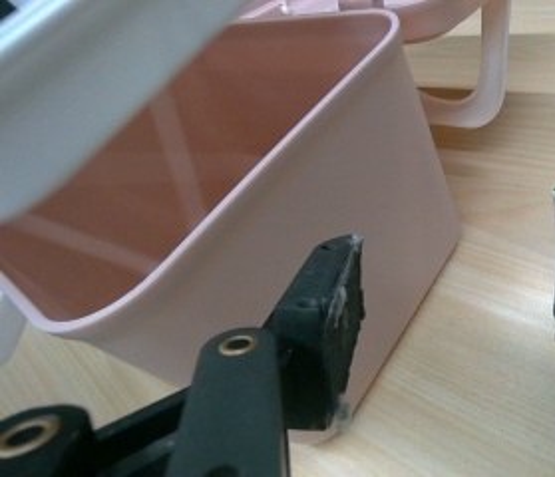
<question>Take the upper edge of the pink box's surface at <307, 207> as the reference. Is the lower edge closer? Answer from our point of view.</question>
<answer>No</answer>
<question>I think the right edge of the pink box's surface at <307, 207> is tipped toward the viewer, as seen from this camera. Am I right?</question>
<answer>No</answer>
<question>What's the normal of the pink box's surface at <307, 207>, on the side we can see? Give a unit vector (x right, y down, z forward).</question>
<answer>(0.62, 0.25, -0.74)</answer>
